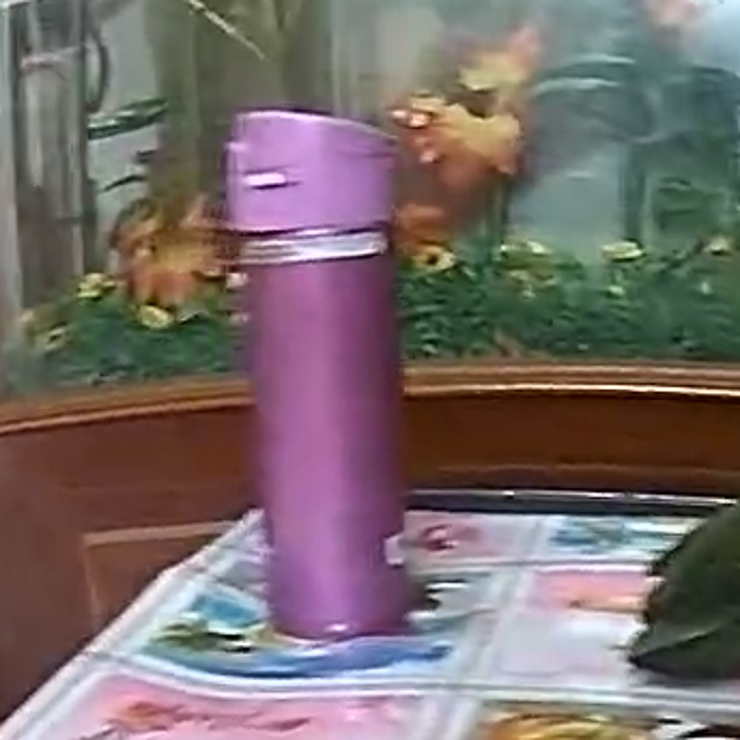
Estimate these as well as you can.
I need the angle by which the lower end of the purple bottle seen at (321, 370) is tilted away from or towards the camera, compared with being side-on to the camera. Away by 10 degrees.
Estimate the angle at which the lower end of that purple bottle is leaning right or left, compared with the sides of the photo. Right by 4 degrees.
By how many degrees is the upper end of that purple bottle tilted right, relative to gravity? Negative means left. -3
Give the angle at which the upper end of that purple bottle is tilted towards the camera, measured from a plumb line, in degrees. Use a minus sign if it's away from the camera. 1
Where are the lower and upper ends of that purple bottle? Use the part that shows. (346, 637) and (305, 106)
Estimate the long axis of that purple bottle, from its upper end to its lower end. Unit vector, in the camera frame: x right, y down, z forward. x=0.09, y=0.98, z=0.16
